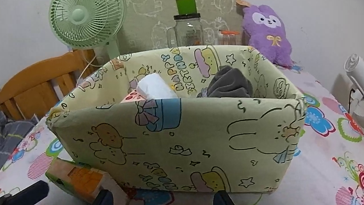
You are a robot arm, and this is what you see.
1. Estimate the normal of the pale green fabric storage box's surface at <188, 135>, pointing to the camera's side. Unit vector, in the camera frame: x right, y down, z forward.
x=-0.07, y=0.51, z=-0.86
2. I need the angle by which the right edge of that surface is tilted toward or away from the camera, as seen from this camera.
toward by 4 degrees
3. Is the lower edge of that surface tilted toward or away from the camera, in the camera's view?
away
